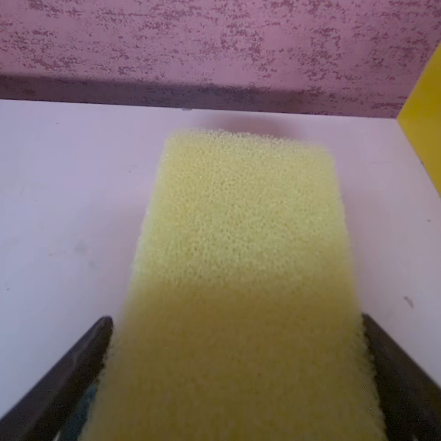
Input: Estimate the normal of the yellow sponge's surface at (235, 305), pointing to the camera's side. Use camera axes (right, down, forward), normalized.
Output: (0.05, -0.54, -0.84)
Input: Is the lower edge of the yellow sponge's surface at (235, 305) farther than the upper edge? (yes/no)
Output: No.
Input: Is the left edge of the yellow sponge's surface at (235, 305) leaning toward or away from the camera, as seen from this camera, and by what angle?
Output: Toward by 6°.
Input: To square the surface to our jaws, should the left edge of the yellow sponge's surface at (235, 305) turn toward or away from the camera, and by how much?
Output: Turn it away from the camera by 4°.
